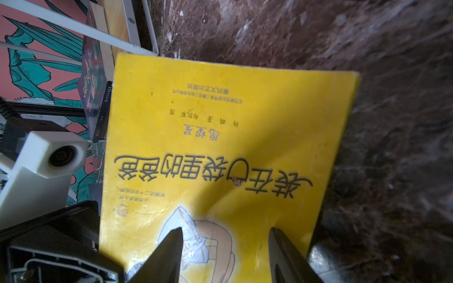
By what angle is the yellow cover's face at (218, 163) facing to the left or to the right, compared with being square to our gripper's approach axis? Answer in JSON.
{"direction": "left", "degrees": 8}
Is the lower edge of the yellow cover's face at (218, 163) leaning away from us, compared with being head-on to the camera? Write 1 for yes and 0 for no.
1
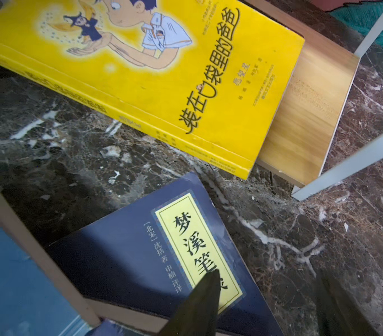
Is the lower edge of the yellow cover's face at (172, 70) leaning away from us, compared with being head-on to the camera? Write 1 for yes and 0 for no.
0
